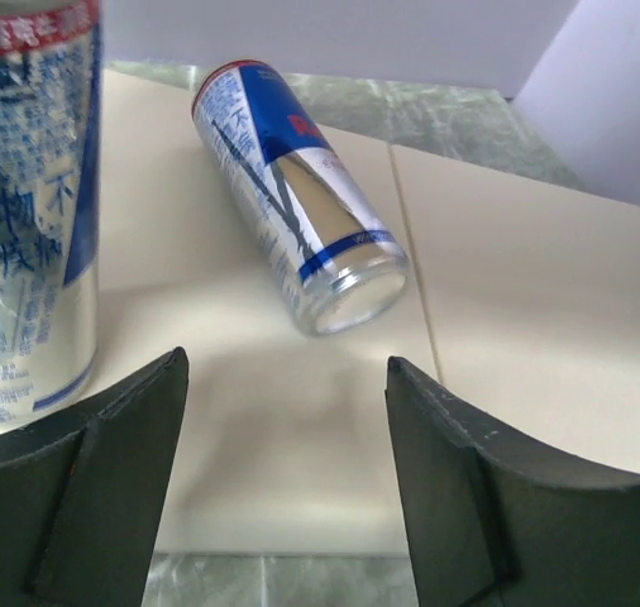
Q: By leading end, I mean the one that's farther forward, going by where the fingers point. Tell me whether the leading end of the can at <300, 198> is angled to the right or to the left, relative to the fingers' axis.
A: Left.
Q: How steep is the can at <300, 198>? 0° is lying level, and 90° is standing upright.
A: 3°.
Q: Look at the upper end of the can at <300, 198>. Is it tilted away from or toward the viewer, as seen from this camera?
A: Away.
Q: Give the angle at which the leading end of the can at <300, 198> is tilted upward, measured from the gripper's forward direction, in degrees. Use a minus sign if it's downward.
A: 15
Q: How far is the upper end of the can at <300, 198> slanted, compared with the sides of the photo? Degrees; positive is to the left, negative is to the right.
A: 31
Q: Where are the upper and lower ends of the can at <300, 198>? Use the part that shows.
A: <220, 66> and <373, 317>
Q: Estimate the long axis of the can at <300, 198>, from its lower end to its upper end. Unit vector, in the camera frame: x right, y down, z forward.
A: x=-0.46, y=-0.81, z=0.37
